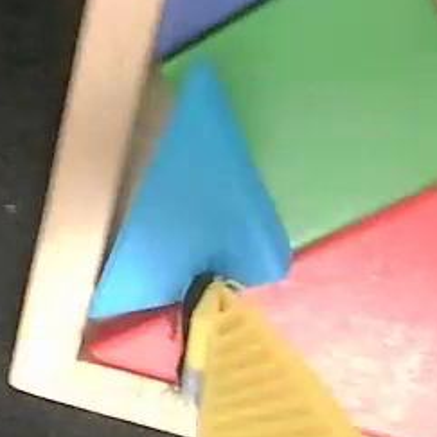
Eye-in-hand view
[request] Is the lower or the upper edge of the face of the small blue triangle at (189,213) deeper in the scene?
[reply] the lower edge
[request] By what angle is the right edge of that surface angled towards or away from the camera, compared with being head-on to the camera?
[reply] towards the camera by 7°
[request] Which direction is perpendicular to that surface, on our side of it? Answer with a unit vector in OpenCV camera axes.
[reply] [-0.09, 0.31, -0.95]
